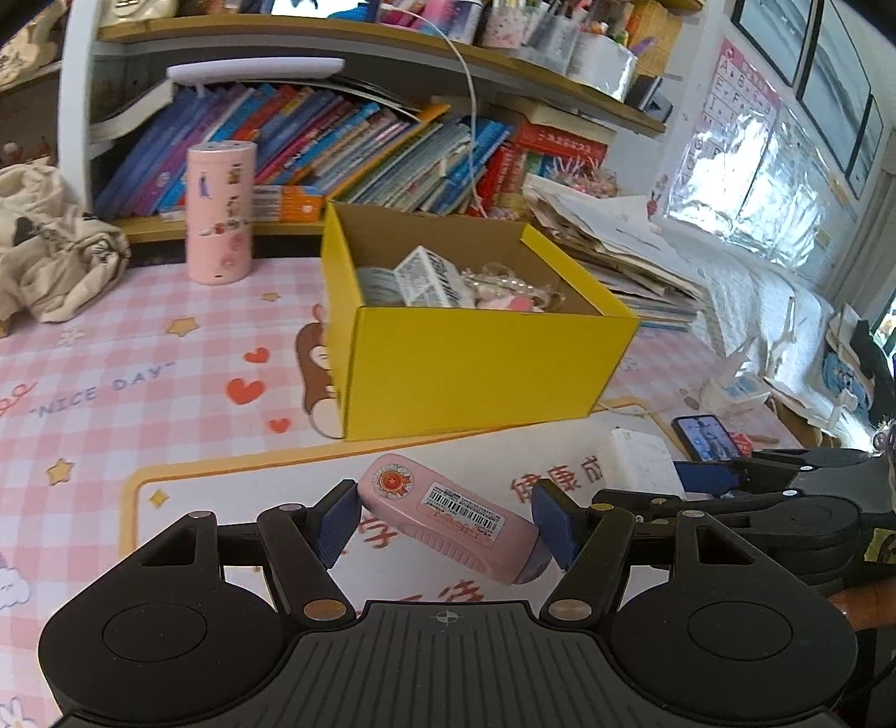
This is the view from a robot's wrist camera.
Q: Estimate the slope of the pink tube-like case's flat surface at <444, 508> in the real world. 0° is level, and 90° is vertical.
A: 13 deg
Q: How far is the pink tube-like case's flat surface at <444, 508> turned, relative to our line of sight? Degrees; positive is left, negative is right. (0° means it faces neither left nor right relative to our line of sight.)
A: -5
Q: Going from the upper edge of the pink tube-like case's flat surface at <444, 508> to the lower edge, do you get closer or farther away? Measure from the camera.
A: closer
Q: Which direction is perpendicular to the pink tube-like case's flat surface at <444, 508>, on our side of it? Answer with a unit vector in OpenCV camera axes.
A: [0.09, -0.67, -0.74]
